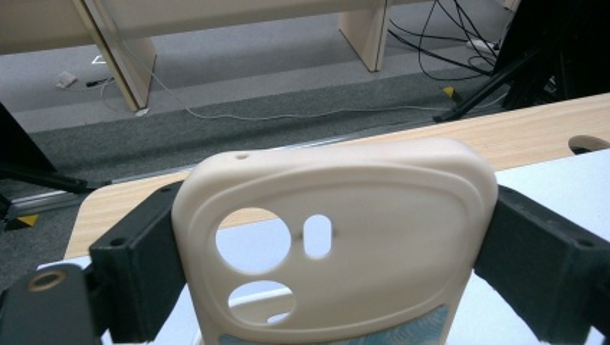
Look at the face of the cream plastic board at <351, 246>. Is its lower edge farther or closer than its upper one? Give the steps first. Normal (right, down, forward): x=0.08, y=0.38, z=-0.92
Result: Farther
